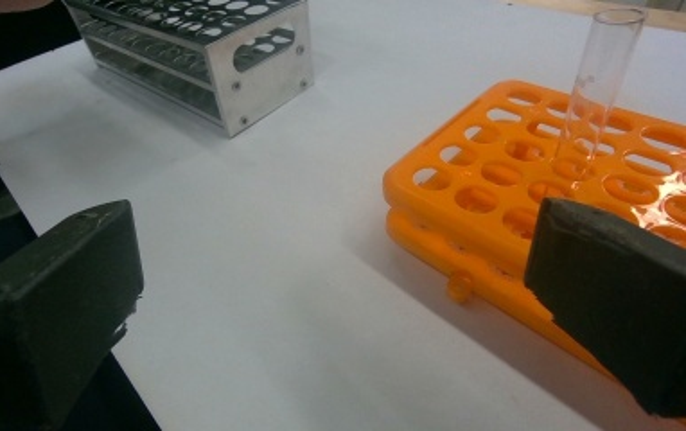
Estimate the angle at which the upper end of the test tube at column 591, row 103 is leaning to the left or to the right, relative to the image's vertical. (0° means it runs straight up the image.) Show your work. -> Ends: upper column 623, row 8; lower column 564, row 184
Result: right by 19 degrees
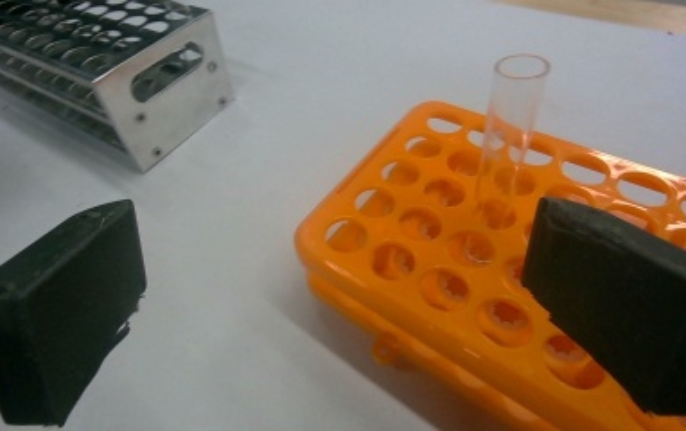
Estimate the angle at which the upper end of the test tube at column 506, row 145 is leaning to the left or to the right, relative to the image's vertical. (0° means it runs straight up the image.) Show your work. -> Ends: upper column 523, row 54; lower column 491, row 228
Result: right by 10 degrees
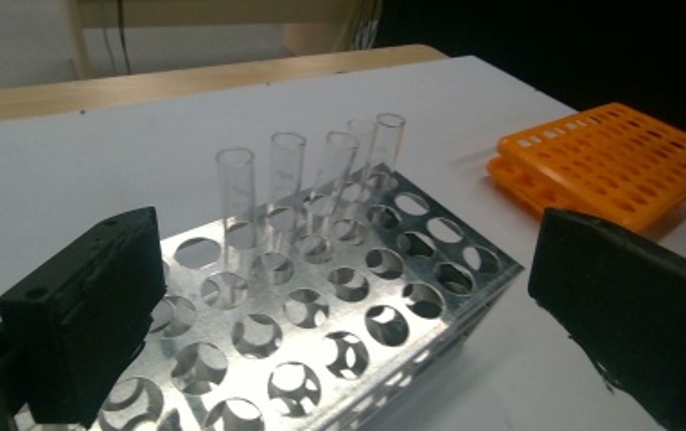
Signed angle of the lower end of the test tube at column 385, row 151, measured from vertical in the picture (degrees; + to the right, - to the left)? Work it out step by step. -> Ends: lower column 377, row 187; upper column 394, row 113
Result: -13
